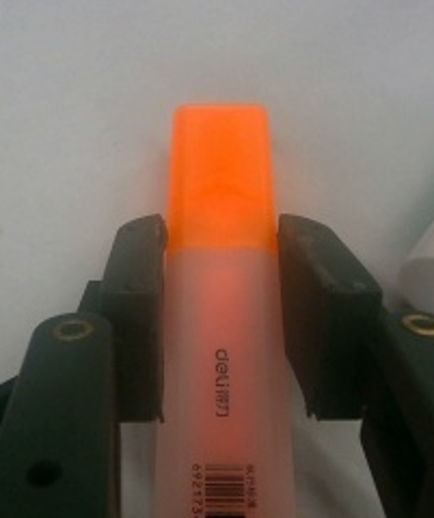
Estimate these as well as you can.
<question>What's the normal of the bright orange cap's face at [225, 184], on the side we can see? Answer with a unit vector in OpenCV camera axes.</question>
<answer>[0.04, -0.35, -0.93]</answer>
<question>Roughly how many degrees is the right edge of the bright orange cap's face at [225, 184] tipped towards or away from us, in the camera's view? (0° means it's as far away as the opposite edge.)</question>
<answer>away from us by 3°</answer>
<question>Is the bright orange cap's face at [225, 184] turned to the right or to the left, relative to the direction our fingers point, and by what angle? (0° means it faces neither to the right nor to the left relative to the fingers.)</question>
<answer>to the left by 2°</answer>
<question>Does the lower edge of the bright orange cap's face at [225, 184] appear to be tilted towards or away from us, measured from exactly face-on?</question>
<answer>towards us</answer>
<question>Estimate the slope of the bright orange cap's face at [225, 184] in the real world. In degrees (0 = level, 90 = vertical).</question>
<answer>4°</answer>
